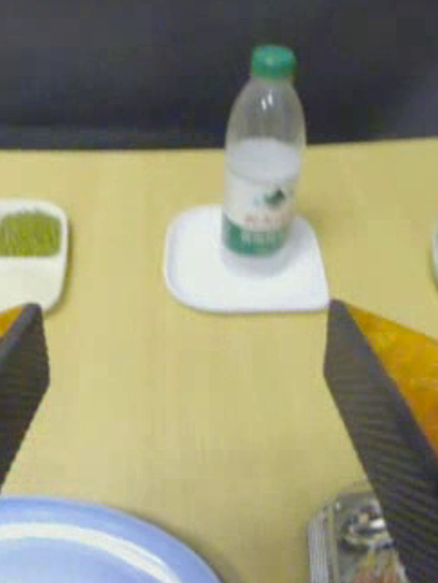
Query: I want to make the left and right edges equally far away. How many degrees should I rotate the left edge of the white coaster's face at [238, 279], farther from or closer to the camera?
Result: Turn it 3° farther from the camera
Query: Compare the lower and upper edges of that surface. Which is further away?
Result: The upper edge
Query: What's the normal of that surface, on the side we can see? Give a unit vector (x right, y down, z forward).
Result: [0.02, -0.58, -0.81]
